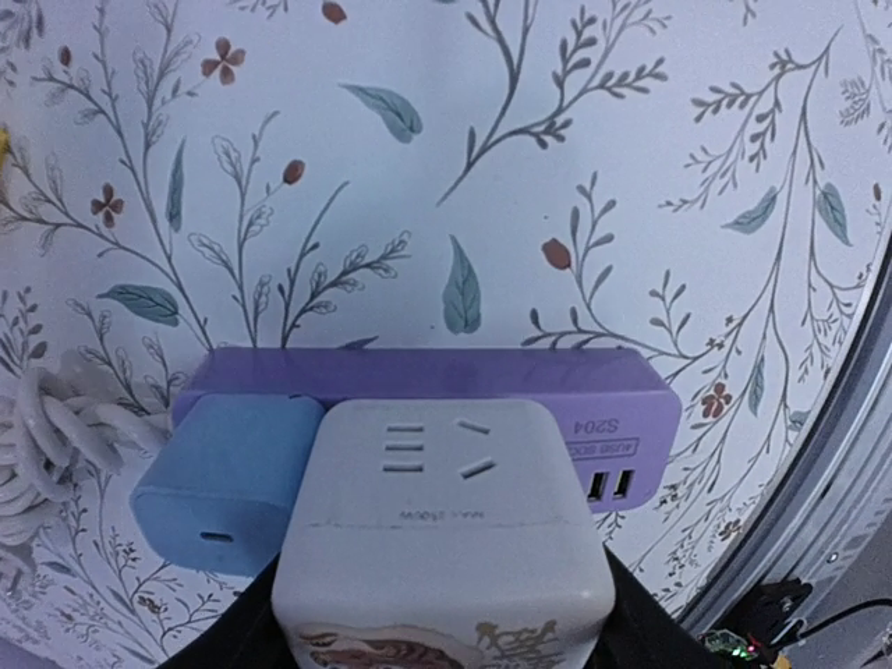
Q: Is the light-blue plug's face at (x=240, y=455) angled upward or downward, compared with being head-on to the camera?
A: Up
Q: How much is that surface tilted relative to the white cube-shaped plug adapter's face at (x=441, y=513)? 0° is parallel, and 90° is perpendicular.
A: 2°
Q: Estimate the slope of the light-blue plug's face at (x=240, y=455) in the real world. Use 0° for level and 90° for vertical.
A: 87°
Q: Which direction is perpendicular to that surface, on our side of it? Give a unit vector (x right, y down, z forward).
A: [0.01, -0.90, -0.44]
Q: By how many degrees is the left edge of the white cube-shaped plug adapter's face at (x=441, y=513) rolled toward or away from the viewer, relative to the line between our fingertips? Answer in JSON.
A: {"direction": "none", "degrees": 0}
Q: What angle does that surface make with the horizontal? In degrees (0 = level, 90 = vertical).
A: 89°
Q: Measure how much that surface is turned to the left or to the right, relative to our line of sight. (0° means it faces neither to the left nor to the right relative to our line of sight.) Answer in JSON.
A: {"direction": "right", "degrees": 1}
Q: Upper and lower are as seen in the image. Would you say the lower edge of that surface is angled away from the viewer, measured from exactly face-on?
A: Nope
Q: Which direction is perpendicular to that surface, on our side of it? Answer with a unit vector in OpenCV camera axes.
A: [0.01, -0.91, -0.41]
